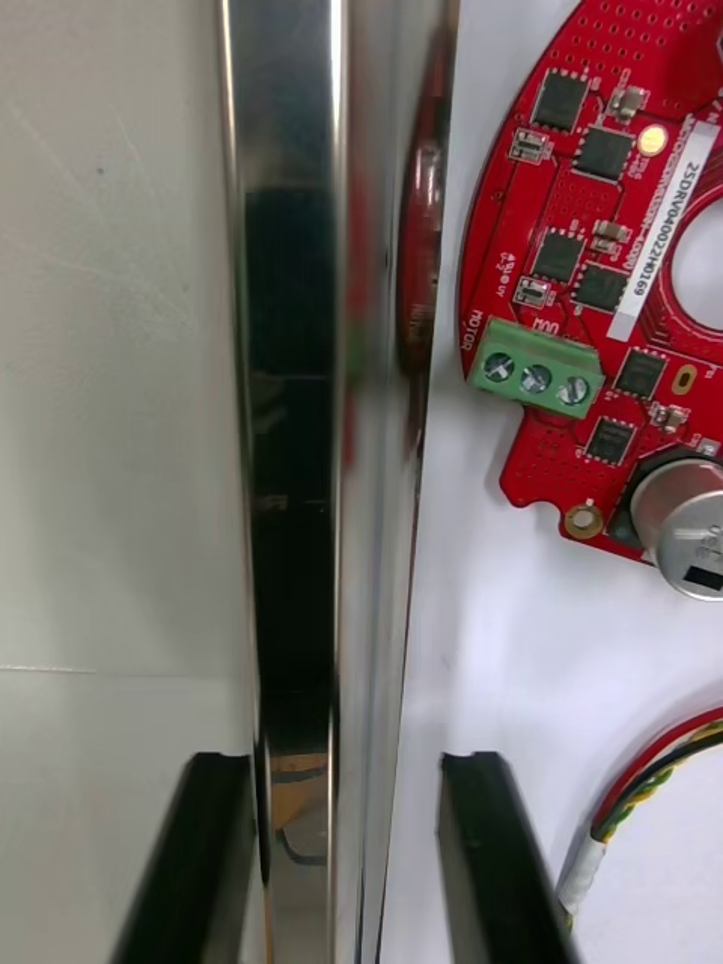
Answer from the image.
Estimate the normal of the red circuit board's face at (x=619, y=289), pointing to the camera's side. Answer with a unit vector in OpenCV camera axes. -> x=-0.15, y=0.33, z=-0.93
